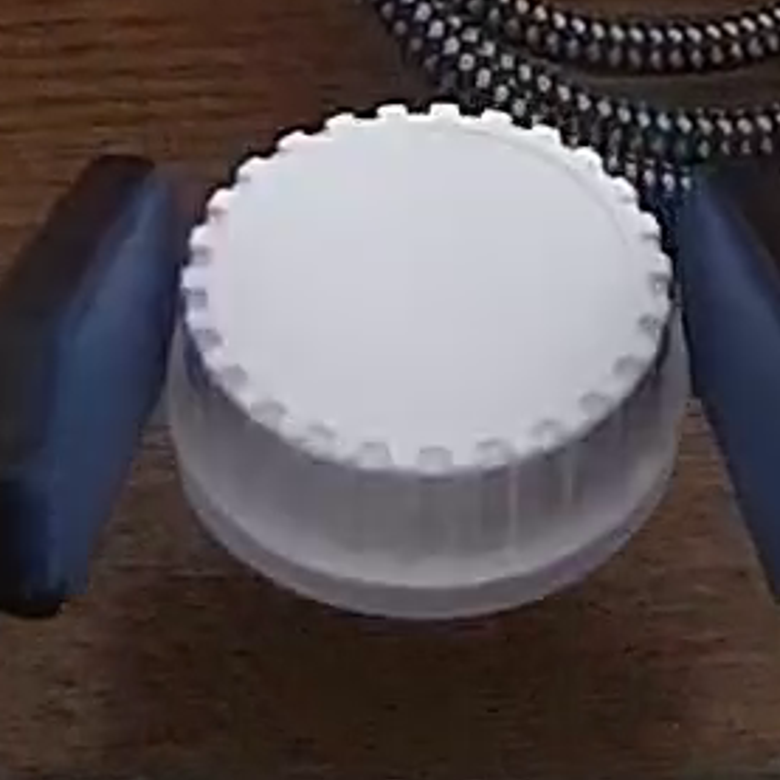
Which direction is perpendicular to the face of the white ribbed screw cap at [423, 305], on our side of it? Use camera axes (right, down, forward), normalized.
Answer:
[-0.06, -0.64, -0.76]
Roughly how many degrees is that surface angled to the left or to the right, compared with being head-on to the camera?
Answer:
4 deg to the left.
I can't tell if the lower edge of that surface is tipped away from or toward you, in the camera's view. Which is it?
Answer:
Toward me.
